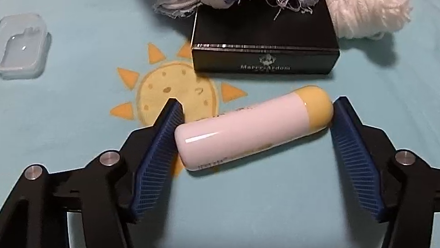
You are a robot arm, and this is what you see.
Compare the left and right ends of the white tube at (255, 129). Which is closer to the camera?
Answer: left
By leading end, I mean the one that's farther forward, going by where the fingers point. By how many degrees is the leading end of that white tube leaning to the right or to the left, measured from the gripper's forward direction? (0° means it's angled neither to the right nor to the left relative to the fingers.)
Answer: right by 68 degrees
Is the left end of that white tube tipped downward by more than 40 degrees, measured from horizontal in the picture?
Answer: no
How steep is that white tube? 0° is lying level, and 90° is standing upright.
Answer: 3 degrees
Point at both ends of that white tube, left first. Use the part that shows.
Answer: (178, 154) and (331, 99)
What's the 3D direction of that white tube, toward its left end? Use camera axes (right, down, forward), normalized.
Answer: [-0.94, 0.31, -0.11]
